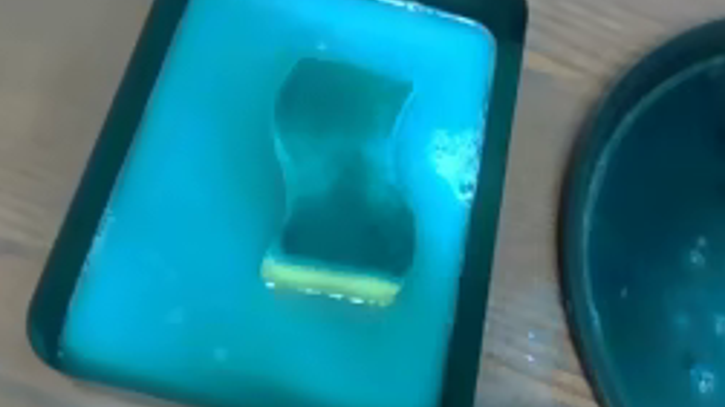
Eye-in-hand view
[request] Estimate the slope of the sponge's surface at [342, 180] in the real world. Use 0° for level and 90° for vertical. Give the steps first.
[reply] Normal (right, down, forward): x=0.14, y=-0.47, z=-0.87
Up: x=0.16, y=-0.47, z=-0.87
Result: 1 deg.
